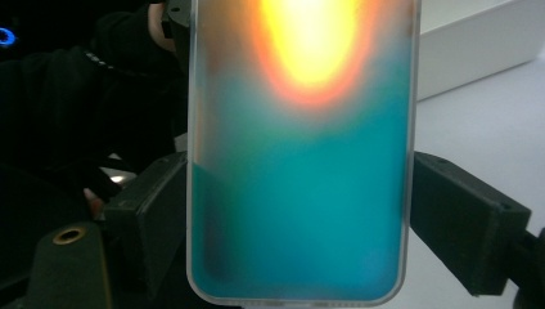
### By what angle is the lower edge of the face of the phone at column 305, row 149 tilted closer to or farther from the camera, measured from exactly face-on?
Closer to the camera by 3°

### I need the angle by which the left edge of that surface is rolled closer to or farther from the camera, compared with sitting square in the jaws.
Closer to the camera by 1°

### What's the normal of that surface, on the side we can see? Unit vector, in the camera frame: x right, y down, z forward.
(0.02, -0.04, -1.00)

